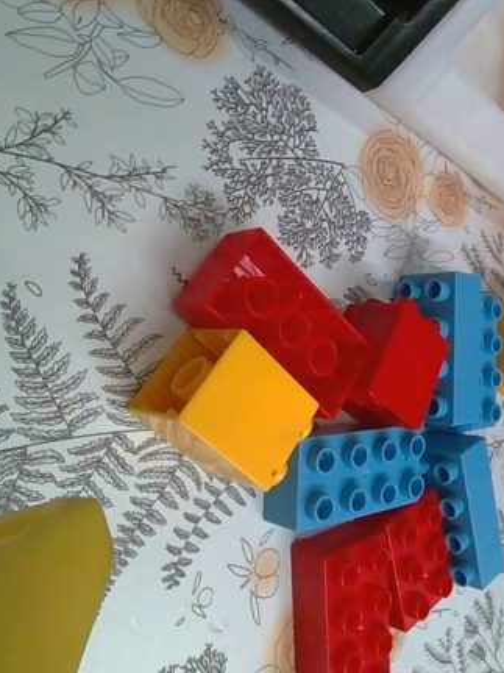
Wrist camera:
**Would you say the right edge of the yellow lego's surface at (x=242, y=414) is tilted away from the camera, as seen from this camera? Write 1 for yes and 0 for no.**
1

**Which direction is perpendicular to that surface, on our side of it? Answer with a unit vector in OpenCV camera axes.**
x=0.56, y=0.01, z=-0.83

